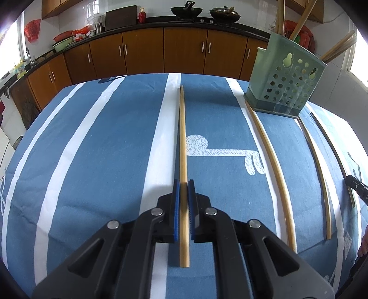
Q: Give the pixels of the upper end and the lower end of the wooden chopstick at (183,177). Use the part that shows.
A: (182,85) and (185,267)
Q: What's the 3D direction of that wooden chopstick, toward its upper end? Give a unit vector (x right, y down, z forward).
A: [-0.02, -0.78, 0.63]
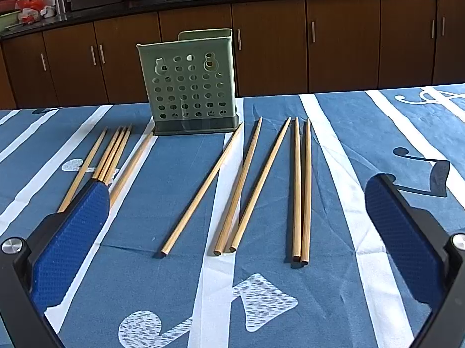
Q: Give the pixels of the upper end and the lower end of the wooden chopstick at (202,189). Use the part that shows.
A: (243,123) and (161,254)
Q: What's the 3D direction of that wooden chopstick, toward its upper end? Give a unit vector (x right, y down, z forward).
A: [0.30, -0.57, 0.76]
